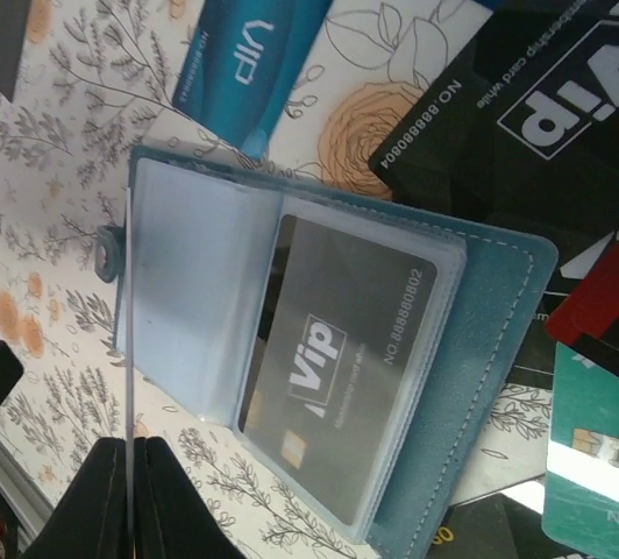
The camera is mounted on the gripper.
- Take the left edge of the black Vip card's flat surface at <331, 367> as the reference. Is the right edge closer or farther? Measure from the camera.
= Closer.
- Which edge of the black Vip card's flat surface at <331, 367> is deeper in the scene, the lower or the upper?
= Lower.
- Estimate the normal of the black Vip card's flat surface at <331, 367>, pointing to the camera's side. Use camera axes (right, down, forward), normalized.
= (-0.65, 0.07, -0.76)
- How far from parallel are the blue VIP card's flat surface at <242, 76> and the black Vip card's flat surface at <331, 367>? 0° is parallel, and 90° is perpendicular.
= 8 degrees.
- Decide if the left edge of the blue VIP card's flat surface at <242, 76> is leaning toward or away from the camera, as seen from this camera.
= Away.
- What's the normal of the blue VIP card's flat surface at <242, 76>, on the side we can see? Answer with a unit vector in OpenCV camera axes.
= (-0.53, 0.12, -0.84)
